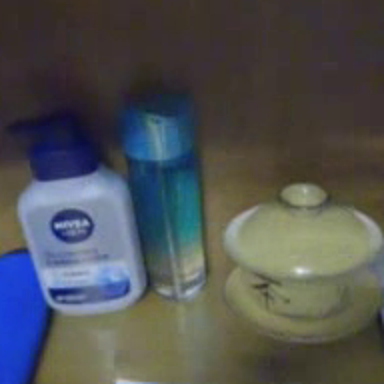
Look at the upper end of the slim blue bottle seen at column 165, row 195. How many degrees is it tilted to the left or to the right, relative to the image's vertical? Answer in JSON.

{"direction": "left", "degrees": 8}

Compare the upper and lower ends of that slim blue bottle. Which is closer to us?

The upper end

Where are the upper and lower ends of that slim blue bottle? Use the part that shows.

column 151, row 92 and column 181, row 299

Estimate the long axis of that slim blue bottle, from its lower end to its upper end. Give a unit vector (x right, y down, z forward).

[-0.08, -0.86, -0.50]

